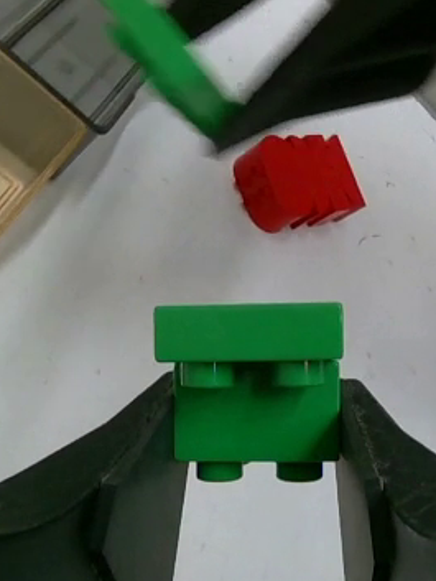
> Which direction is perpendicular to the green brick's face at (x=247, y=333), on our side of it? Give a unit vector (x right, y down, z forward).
[-0.15, 0.06, -0.99]
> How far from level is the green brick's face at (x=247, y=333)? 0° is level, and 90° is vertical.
51 degrees.
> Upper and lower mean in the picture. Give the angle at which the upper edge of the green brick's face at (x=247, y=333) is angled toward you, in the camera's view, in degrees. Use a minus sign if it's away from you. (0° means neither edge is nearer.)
7
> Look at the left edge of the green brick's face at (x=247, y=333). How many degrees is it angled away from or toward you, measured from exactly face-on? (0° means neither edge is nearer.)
6 degrees away from me.
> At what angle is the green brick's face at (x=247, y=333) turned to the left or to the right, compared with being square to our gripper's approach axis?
3 degrees to the left.
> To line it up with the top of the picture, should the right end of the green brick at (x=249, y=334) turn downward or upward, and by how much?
Turn it 1 degree upward.
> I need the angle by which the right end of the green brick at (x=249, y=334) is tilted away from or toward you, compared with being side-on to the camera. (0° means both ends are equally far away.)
6 degrees toward me.
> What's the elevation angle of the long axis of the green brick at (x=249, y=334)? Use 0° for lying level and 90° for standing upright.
43 degrees.
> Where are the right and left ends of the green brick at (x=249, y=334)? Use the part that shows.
(x=342, y=335) and (x=155, y=333)
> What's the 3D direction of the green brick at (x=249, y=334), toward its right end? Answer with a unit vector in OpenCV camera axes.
[0.99, 0.01, -0.14]
